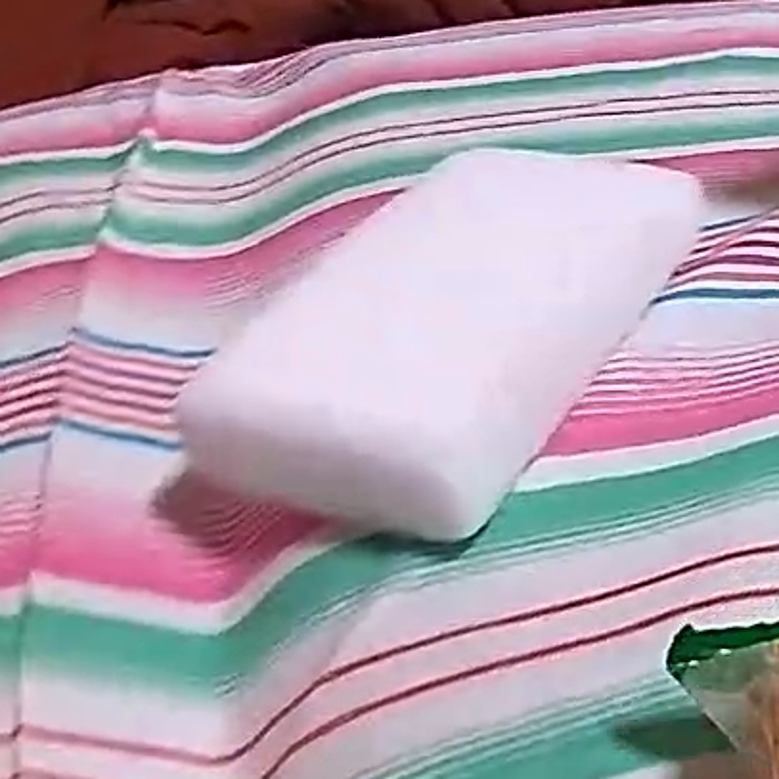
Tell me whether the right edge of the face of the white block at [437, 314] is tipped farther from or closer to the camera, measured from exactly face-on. Closer
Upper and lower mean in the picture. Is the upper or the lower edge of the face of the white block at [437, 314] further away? Upper
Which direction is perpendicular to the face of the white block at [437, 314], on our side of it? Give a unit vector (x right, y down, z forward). x=-0.15, y=-0.80, z=-0.58
